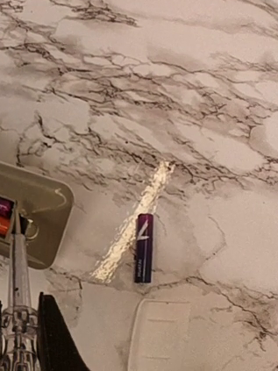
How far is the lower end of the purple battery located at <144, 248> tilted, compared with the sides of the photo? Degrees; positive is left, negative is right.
2
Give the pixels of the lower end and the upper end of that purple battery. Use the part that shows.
<142, 282> and <144, 214>
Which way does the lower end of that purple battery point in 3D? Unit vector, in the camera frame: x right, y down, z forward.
[0.02, 0.95, -0.32]
